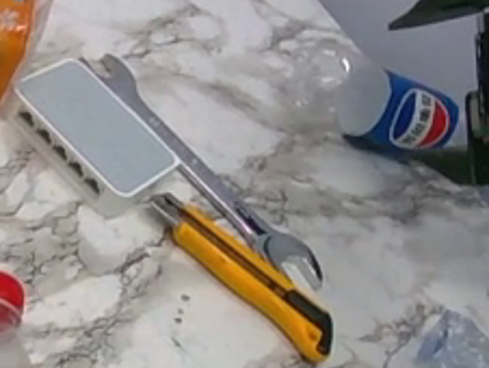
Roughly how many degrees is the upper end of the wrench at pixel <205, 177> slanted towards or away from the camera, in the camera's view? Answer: 9 deg away from the camera
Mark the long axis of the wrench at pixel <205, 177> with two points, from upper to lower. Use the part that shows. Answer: <97, 65> and <314, 290>
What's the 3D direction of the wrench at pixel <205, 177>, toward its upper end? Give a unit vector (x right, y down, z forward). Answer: (-0.69, -0.72, 0.12)
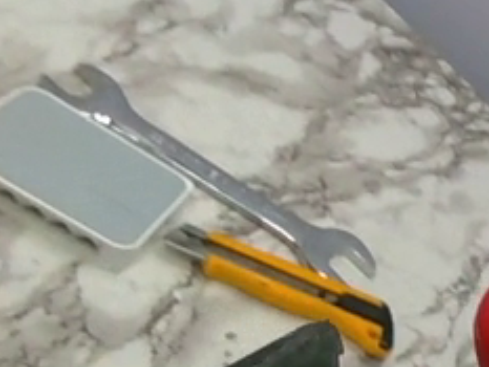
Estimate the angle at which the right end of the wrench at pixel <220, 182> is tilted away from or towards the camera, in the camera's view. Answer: 6 deg towards the camera
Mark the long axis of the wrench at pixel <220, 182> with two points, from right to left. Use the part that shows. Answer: <368, 280> and <48, 69>
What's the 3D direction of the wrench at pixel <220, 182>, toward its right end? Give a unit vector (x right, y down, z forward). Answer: (0.81, 0.58, -0.09)
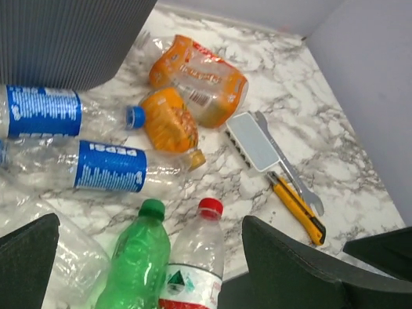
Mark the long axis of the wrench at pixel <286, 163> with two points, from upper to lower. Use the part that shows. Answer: <254, 113> and <319, 216>
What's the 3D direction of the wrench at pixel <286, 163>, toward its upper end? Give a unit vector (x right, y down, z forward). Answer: (-0.51, -0.85, 0.16)
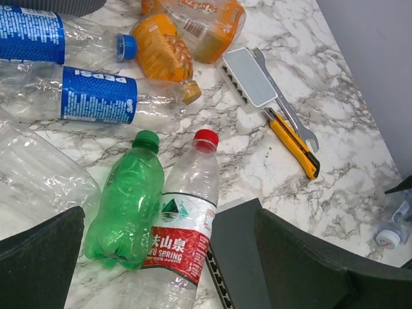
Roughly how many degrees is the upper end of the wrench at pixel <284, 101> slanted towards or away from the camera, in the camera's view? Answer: 4 deg away from the camera
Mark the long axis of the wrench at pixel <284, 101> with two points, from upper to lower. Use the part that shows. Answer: <252, 50> and <315, 152>
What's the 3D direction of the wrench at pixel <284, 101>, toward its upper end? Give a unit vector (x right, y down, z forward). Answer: (-0.52, -0.85, 0.05)
